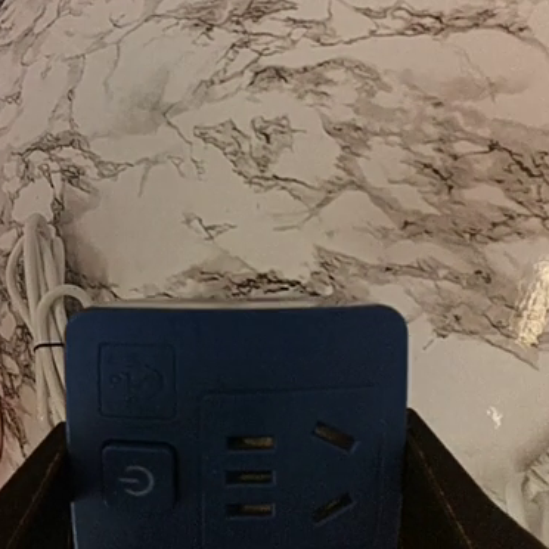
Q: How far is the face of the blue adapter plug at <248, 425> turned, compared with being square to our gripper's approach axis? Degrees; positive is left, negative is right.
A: 1
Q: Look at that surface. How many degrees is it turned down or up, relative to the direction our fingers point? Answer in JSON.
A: {"direction": "up", "degrees": 38}
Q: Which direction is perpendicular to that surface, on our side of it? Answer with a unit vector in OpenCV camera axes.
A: [0.08, -0.05, -1.00]
